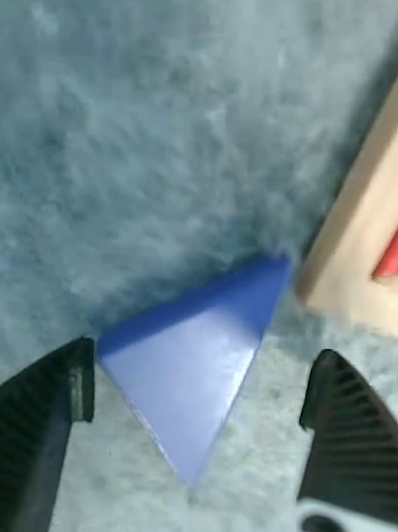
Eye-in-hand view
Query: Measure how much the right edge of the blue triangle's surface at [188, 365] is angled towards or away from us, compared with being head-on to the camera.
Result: Away by 7°
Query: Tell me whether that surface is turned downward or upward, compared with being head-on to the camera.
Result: Down
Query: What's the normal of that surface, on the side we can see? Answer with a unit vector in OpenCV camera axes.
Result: x=0.13, y=0.42, z=-0.90
